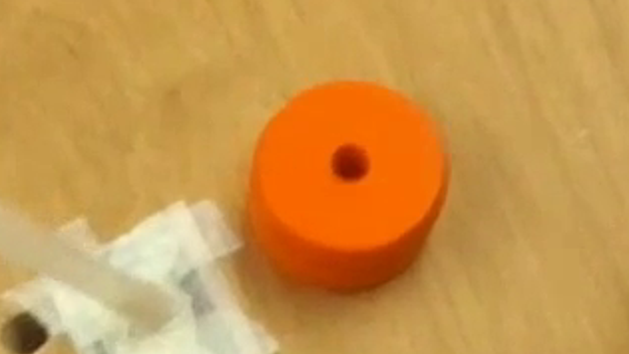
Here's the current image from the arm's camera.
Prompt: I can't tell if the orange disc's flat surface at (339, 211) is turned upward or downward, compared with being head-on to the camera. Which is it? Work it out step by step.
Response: Normal (right, down, forward): [-0.06, -0.39, -0.92]
Result: up

